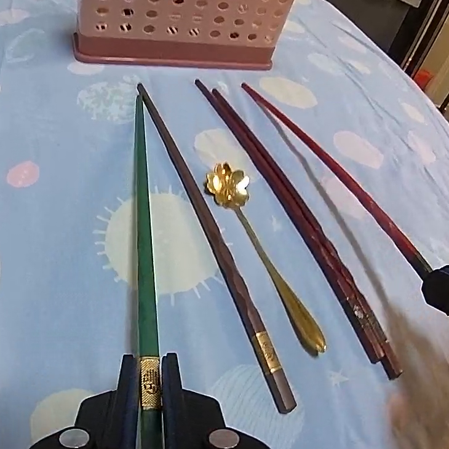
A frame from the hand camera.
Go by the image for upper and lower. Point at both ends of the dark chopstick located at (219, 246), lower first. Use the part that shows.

(289, 412) and (138, 84)

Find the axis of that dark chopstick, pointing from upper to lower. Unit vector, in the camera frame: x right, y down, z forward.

[0.39, 0.79, -0.47]

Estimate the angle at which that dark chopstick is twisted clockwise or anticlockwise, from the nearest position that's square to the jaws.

Anticlockwise by 23°.

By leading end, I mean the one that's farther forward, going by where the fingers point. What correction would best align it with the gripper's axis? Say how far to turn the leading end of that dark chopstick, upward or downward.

Turn it down by 46°.

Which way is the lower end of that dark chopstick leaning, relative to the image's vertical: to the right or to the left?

Right.

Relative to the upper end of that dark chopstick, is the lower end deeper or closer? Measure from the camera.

Closer.

